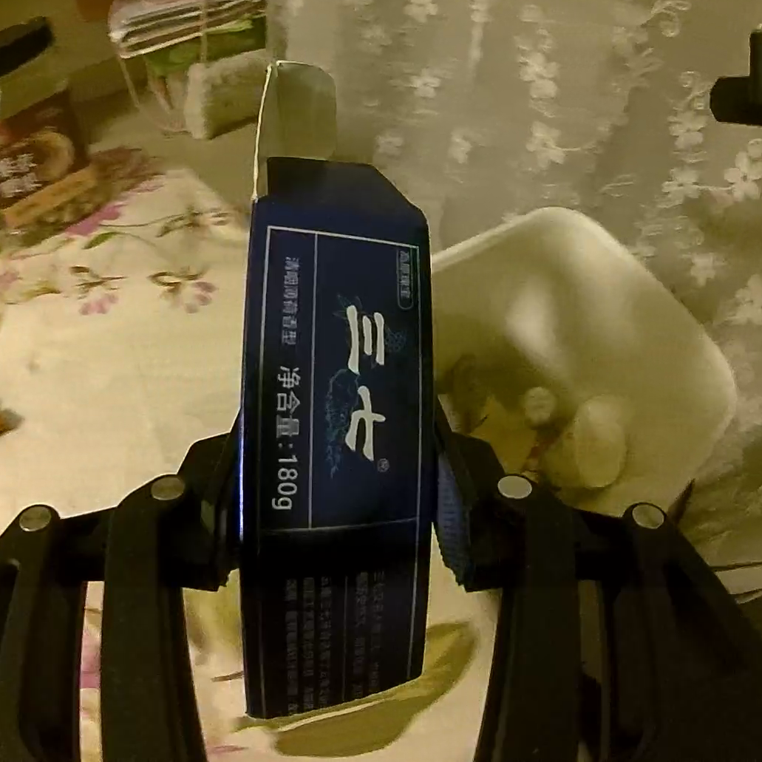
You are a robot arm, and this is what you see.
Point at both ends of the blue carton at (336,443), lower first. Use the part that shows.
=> (333,722) and (340,158)
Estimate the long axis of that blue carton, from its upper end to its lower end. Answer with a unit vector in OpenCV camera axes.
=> x=0.00, y=1.00, z=0.00
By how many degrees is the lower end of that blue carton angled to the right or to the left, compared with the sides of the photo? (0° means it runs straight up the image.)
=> left by 1°
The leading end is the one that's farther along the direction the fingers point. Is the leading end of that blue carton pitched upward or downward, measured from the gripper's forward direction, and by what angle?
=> up by 63°
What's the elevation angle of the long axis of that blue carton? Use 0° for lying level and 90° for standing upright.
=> 27°
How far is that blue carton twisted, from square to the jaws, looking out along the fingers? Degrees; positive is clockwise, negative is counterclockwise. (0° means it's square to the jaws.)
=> 1
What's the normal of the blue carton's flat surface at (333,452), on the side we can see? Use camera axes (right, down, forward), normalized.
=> x=0.37, y=0.00, z=-0.93
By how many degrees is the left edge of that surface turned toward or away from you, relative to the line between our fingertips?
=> toward by 16°
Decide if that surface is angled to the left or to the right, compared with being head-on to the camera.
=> right
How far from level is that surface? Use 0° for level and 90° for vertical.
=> 31°
